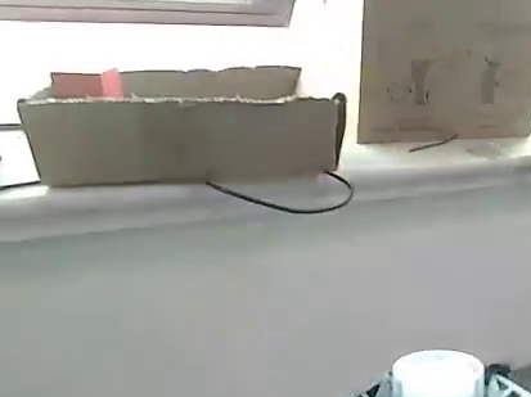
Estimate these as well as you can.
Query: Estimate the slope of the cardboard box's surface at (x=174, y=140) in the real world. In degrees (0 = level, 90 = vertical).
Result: 81 degrees
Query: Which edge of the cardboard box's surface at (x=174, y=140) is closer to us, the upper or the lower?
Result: The upper edge
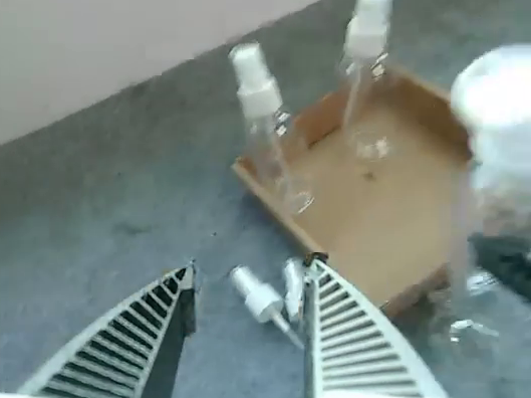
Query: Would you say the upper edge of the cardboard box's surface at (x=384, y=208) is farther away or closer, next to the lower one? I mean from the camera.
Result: Farther away
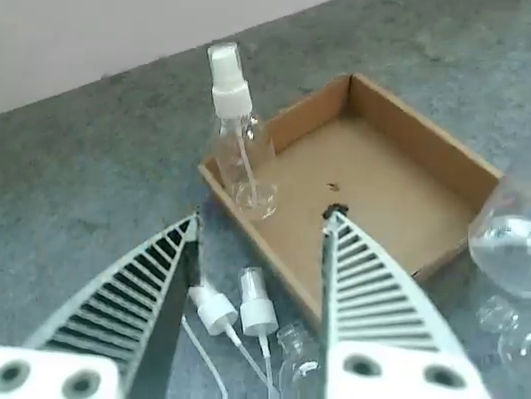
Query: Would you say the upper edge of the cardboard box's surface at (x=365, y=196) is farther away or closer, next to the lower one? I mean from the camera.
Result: Farther away
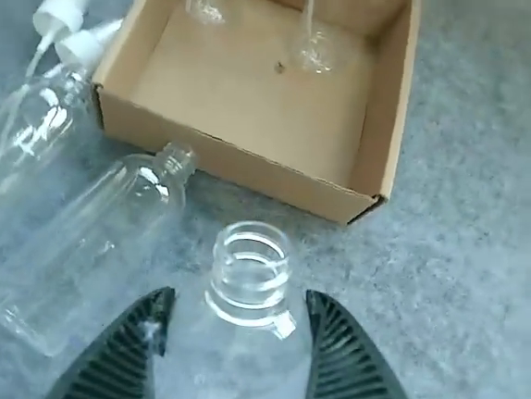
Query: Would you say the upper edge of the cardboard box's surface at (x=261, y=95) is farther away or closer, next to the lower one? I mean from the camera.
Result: Farther away
